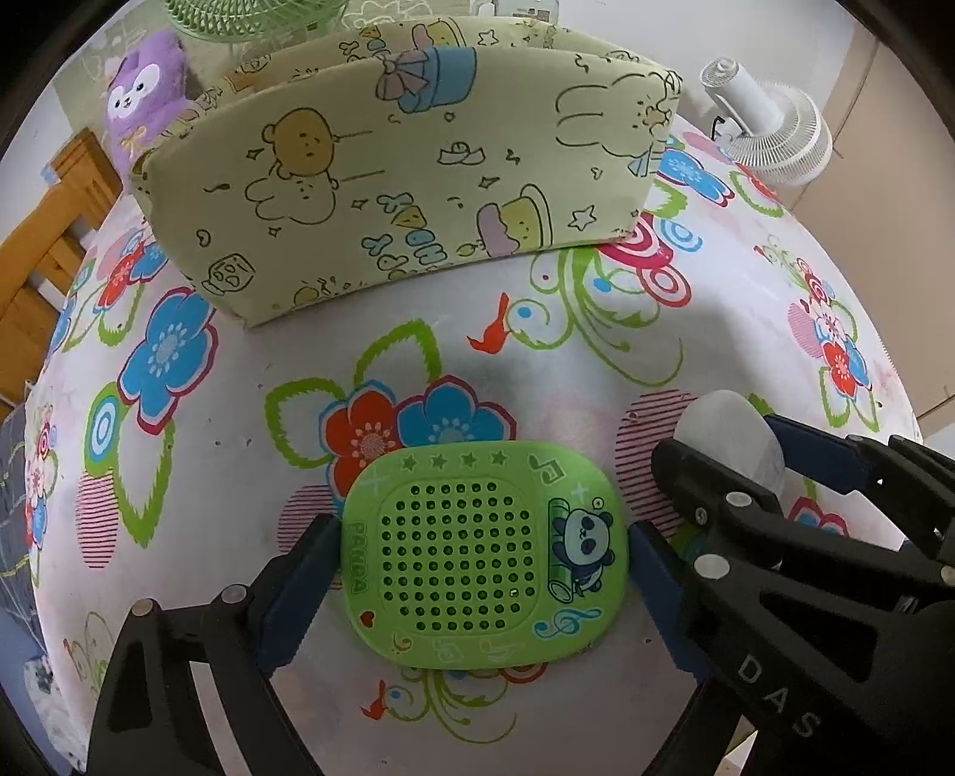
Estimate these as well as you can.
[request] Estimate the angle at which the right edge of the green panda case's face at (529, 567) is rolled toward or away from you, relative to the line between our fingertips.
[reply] Toward by 2 degrees.
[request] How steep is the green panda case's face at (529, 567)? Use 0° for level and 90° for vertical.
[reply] 2 degrees.
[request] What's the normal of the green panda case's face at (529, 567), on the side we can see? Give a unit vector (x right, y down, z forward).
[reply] x=-0.02, y=-0.43, z=-0.90
